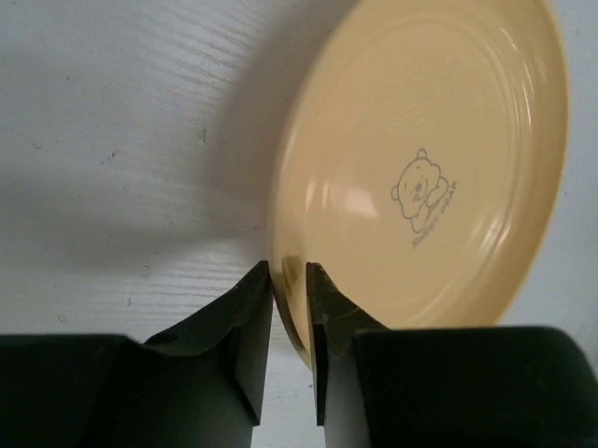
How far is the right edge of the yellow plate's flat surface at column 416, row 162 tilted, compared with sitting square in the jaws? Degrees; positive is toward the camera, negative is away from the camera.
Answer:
-26
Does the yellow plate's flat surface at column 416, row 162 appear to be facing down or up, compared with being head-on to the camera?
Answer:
down
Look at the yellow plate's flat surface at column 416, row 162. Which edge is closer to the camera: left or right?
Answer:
the left edge
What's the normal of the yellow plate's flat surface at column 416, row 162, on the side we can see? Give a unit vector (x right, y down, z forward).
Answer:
x=0.43, y=0.29, z=-0.85
